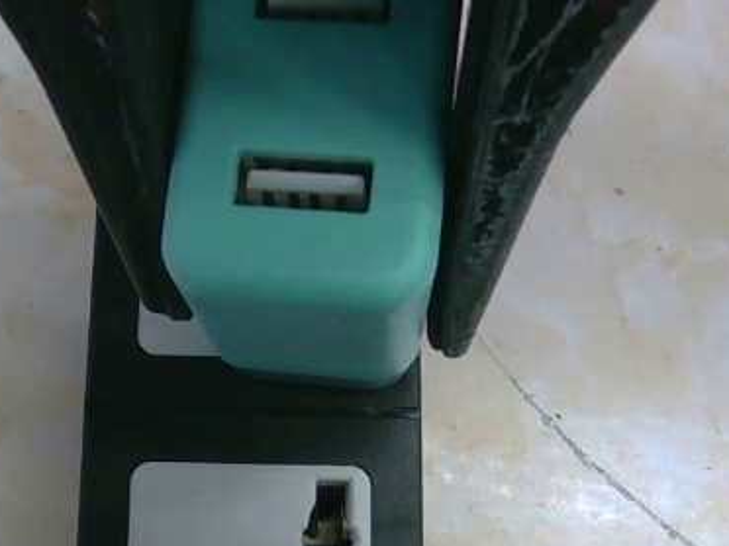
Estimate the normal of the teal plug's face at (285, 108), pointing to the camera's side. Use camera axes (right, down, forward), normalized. [0.03, -0.28, -0.96]
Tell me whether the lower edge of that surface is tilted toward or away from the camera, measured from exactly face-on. Toward.
